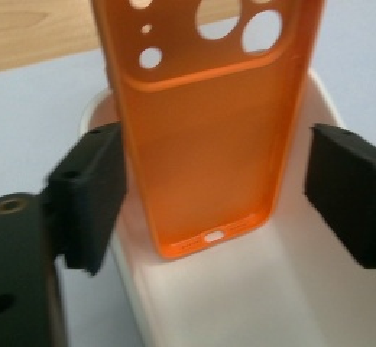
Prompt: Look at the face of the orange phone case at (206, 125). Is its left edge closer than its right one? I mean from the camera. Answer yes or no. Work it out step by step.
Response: Normal (right, down, forward): (0.31, 0.67, -0.67)
Result: yes

